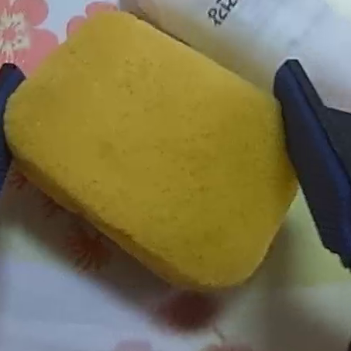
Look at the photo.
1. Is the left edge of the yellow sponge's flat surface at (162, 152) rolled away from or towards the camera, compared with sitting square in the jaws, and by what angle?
Towards by 6°
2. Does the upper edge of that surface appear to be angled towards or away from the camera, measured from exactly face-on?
Away
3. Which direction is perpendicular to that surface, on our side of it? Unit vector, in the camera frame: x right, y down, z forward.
x=0.16, y=-0.18, z=-0.97
